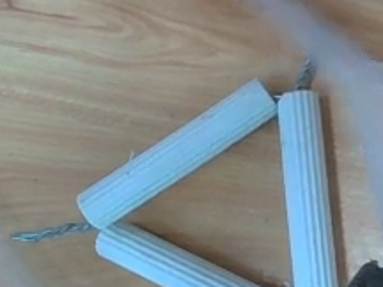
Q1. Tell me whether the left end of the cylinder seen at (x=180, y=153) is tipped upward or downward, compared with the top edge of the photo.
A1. Down.

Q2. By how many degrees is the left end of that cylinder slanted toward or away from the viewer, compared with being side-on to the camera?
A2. Away by 14 degrees.

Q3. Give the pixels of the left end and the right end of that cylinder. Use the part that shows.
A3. (x=85, y=216) and (x=269, y=94)

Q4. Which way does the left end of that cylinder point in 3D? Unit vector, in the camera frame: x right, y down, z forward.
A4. x=-0.80, y=0.56, z=0.22

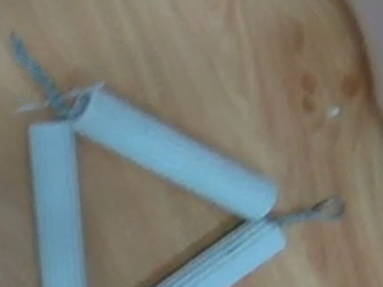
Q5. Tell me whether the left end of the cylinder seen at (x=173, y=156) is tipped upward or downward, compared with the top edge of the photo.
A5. Up.

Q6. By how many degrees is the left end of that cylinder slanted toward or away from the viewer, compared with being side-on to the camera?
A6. Toward by 28 degrees.

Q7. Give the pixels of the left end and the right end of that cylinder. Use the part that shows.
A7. (x=80, y=109) and (x=272, y=206)

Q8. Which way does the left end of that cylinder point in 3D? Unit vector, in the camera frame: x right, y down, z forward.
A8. x=-0.77, y=-0.43, z=-0.47

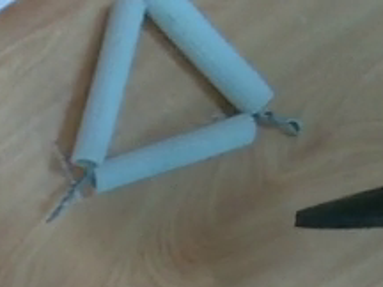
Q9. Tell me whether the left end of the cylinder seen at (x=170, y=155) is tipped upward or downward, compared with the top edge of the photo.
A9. Down.

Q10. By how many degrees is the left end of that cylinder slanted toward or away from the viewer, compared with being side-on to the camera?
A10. Toward by 26 degrees.

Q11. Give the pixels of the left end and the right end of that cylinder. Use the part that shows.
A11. (x=92, y=180) and (x=256, y=127)

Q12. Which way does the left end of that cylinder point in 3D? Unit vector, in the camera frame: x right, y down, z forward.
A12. x=-0.86, y=0.23, z=-0.46

